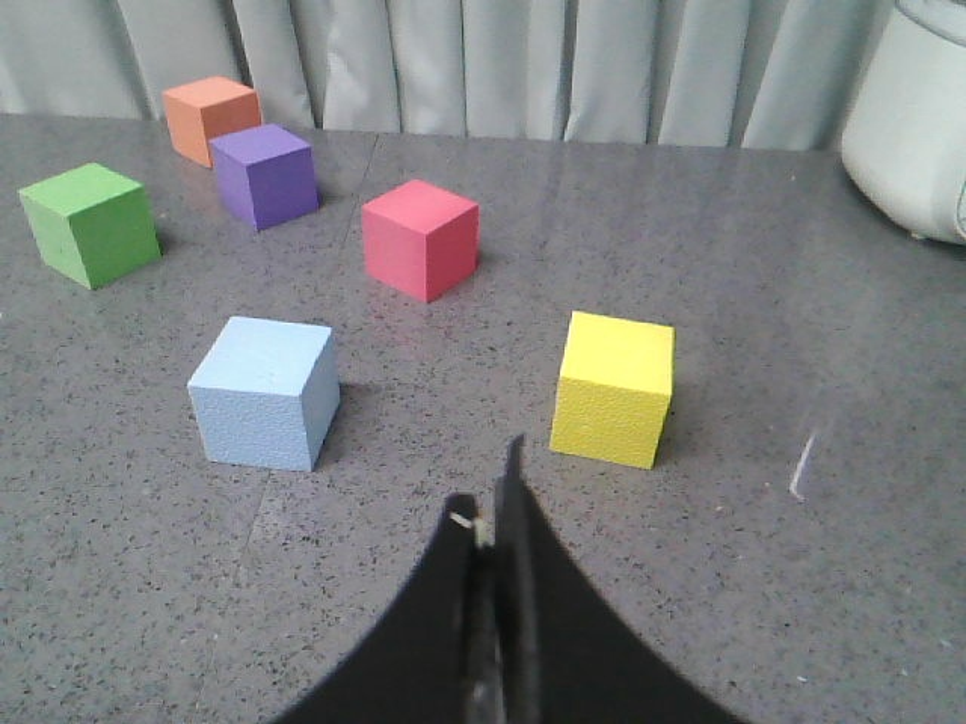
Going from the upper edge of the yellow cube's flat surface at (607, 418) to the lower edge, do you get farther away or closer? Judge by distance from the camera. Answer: farther away
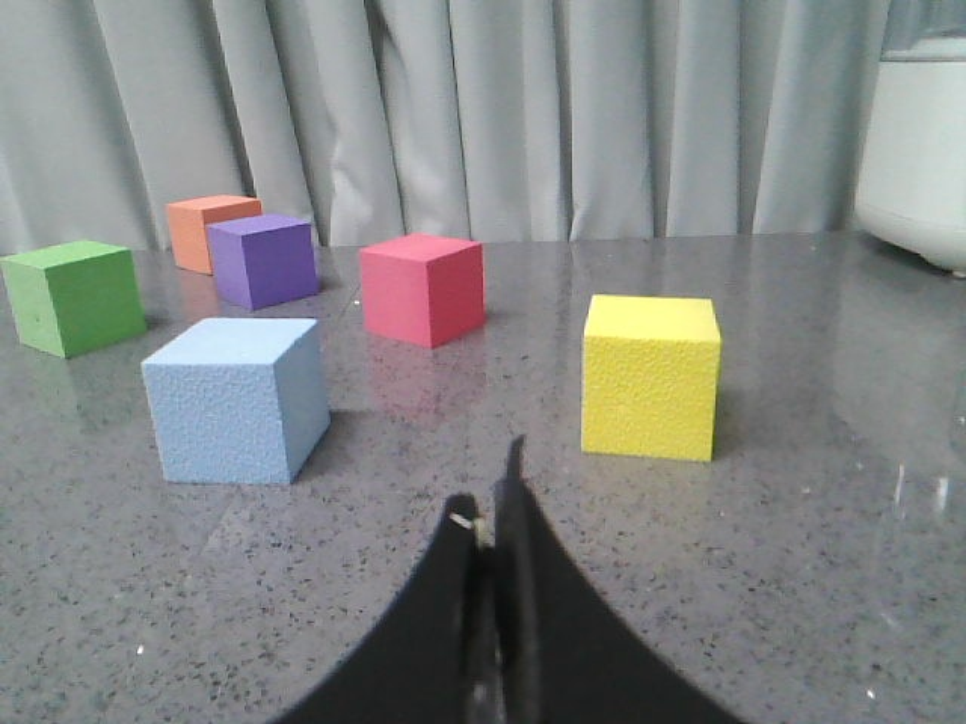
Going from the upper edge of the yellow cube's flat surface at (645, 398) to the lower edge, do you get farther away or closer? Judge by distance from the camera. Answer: farther away
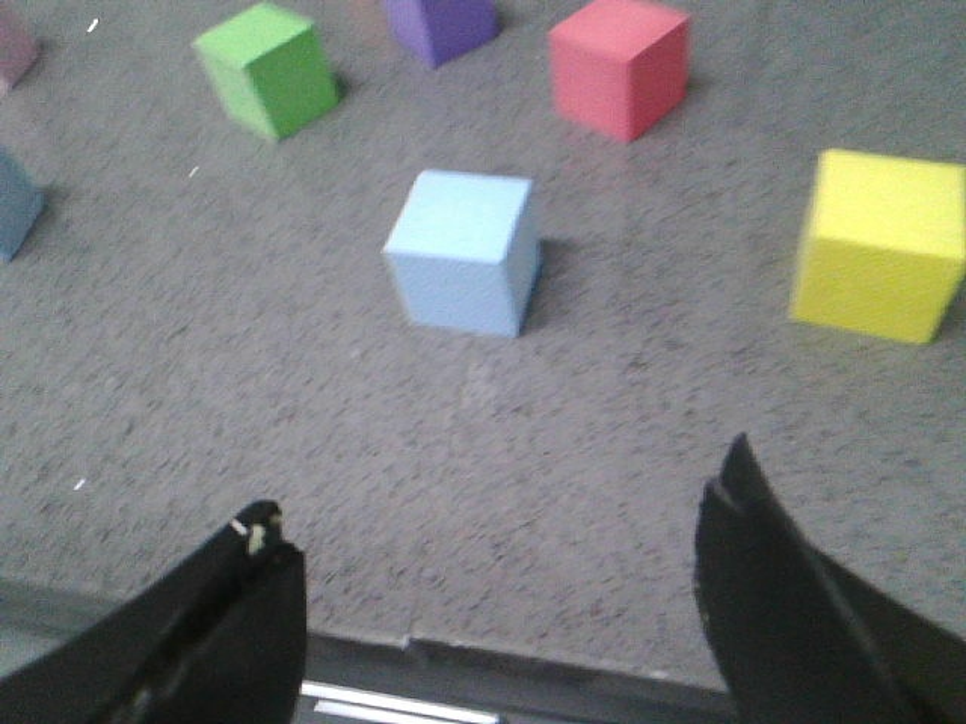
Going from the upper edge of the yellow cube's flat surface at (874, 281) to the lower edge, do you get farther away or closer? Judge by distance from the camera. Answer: farther away
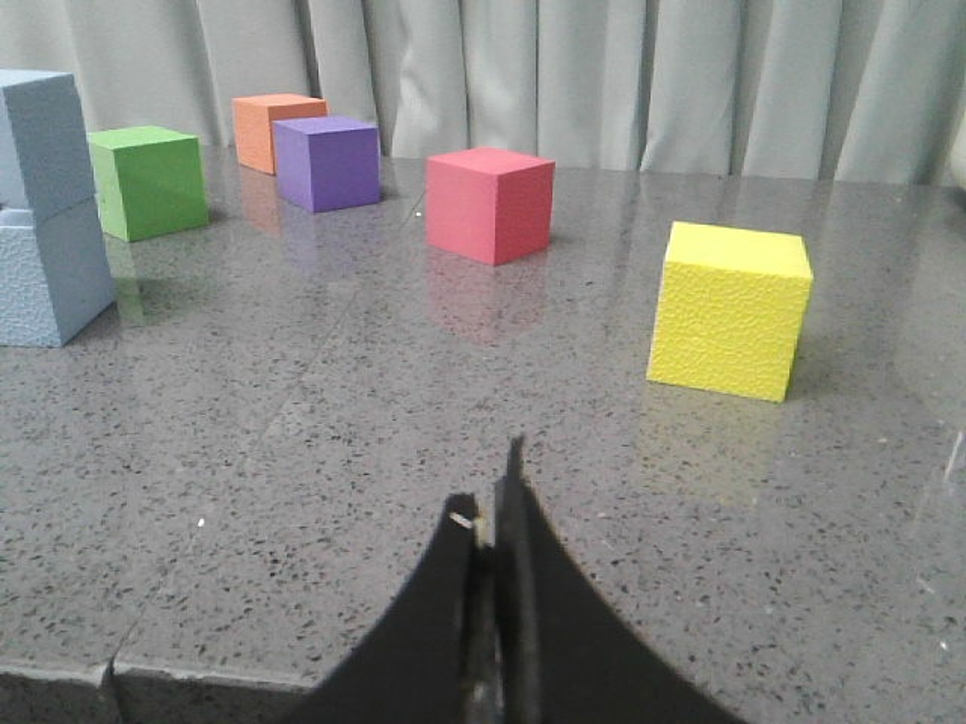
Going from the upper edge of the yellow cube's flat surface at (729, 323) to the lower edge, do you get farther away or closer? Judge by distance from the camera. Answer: farther away
